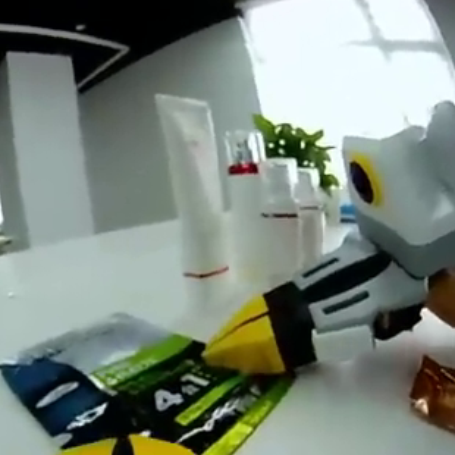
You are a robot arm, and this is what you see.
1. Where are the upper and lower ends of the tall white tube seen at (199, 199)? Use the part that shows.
(181, 90) and (209, 310)
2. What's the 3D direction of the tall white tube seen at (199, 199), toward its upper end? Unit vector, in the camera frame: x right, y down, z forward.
[-0.08, -0.99, -0.09]
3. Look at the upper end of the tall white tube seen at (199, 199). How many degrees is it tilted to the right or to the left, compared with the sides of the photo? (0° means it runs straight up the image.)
7 degrees left.
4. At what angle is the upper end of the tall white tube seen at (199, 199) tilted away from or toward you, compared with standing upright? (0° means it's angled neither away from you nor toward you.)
0 degrees.
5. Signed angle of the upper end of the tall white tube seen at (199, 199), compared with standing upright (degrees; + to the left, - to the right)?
1
